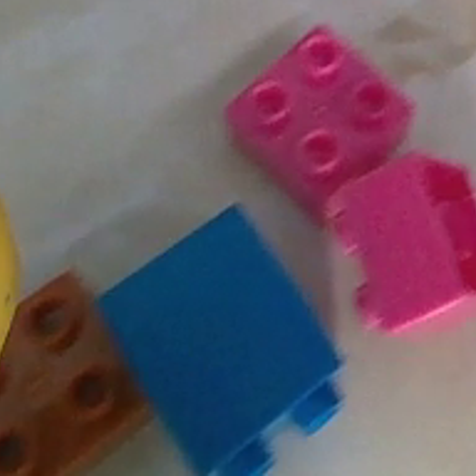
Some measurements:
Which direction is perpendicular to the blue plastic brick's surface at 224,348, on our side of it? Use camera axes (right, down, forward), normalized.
[-0.10, -0.24, -0.97]
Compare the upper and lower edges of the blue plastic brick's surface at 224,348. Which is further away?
The upper edge.
